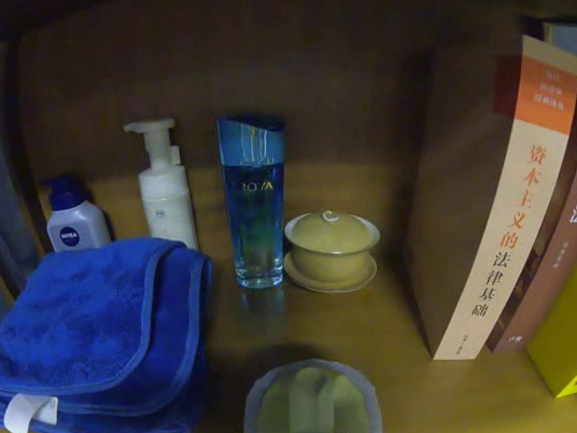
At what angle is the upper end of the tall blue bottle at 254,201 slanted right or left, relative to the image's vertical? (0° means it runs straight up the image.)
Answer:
Left by 4 deg
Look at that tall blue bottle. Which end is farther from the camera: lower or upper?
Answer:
The lower end
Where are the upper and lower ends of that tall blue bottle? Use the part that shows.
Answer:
250,115 and 261,288
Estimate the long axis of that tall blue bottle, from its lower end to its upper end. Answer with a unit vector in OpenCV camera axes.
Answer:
(-0.01, -0.89, -0.46)
